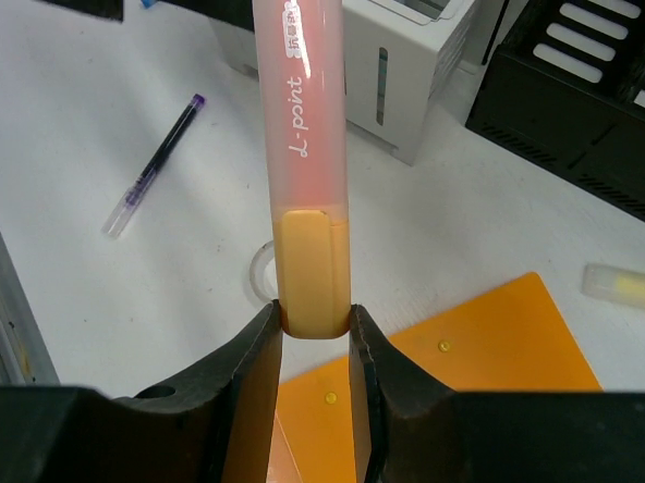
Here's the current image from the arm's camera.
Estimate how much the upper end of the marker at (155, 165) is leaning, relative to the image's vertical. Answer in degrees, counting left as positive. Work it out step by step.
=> Ends: upper (201, 95); lower (108, 235)
Result: -34
